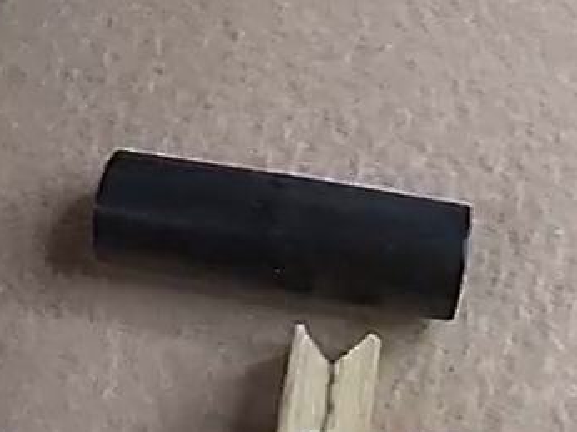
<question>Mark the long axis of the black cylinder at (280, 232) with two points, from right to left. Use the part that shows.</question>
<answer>(465, 269) and (95, 194)</answer>
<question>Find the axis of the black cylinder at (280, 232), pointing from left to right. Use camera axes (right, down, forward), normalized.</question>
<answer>(0.98, 0.20, -0.10)</answer>
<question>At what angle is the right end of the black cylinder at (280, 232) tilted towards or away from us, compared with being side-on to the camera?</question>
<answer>Towards us by 6 degrees.</answer>
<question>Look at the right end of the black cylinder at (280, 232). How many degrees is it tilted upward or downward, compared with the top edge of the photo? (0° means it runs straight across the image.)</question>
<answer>Downward by 11 degrees.</answer>
